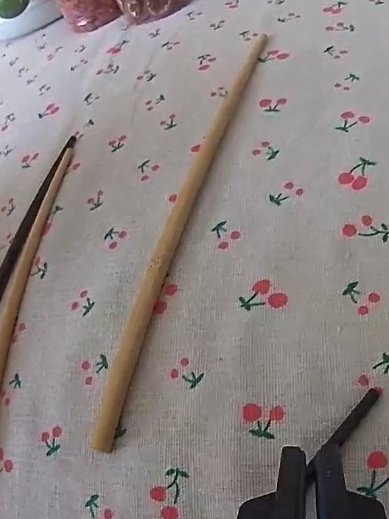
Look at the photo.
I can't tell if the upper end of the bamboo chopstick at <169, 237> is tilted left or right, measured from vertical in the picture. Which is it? right
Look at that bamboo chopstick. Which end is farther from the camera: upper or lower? upper
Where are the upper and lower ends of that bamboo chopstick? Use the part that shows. <266, 35> and <99, 450>
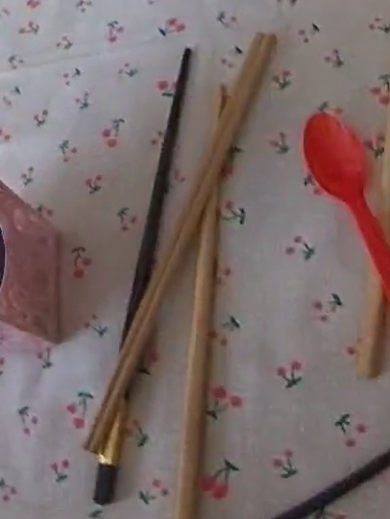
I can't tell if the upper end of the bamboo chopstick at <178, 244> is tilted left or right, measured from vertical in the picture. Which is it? right
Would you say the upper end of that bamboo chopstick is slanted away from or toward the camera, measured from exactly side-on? away
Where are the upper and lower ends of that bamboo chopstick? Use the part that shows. <267, 33> and <88, 451>
